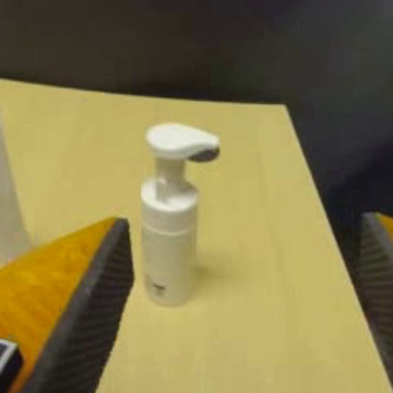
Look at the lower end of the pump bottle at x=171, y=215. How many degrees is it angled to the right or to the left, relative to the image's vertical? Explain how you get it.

Ends: lower x=169, y=304; upper x=175, y=125
Result: 2 degrees to the left

